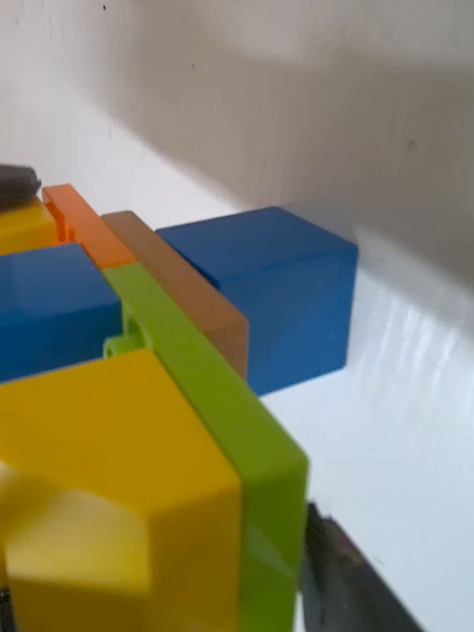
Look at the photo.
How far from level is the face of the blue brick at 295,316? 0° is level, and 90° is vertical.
70°.

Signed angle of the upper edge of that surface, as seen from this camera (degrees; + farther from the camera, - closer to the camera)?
-32

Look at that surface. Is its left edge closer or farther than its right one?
Closer.

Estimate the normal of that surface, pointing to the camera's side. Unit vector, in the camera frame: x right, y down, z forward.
[0.28, 0.49, -0.83]

